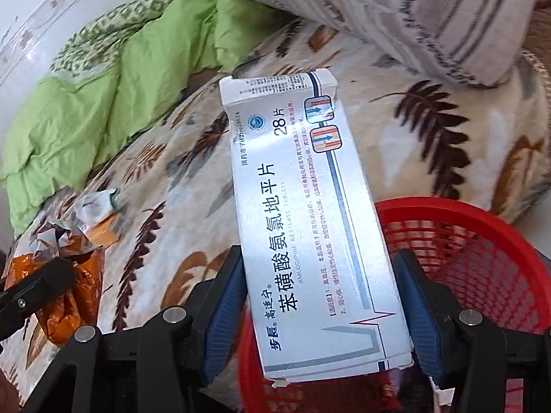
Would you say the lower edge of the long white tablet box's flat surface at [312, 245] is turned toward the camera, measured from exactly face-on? Yes
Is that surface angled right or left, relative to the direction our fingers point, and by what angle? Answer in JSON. {"direction": "left", "degrees": 3}
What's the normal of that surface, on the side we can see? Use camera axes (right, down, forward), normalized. x=-0.16, y=-0.34, z=-0.93
